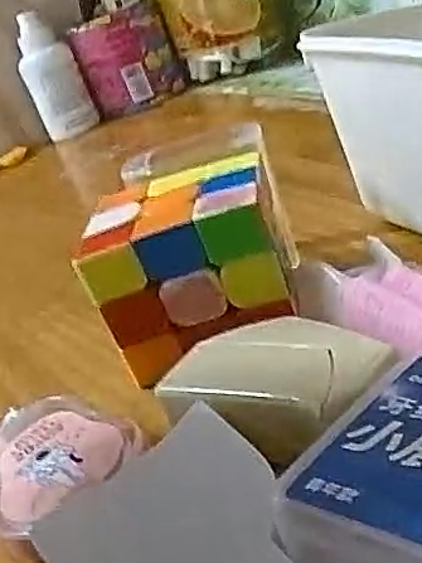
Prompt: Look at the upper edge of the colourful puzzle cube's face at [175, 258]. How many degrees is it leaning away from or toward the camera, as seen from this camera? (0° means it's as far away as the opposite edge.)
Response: Toward by 25°

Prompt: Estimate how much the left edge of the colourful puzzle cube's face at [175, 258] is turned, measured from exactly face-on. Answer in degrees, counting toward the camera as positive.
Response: -3

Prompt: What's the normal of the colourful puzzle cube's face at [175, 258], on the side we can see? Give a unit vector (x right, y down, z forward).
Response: x=-0.02, y=0.44, z=-0.90

